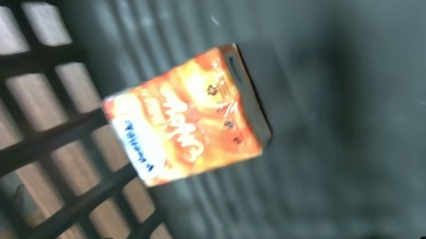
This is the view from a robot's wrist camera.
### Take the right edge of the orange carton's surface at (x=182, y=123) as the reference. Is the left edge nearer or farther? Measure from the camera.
farther

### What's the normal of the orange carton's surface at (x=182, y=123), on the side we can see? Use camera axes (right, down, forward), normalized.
[-0.43, 0.25, -0.87]

